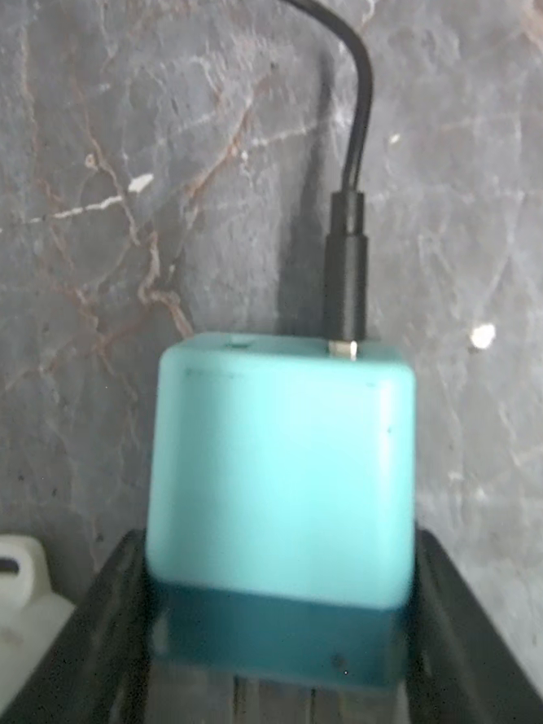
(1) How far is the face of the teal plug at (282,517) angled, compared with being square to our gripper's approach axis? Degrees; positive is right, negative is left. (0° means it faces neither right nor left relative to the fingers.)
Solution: -10
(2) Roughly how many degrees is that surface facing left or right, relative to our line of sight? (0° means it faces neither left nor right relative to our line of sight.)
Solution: 8 deg left
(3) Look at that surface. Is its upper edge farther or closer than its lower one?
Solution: closer
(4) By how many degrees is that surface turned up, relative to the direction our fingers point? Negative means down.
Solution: 33
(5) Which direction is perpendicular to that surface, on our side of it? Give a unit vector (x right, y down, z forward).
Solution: [-0.15, 0.08, -0.98]
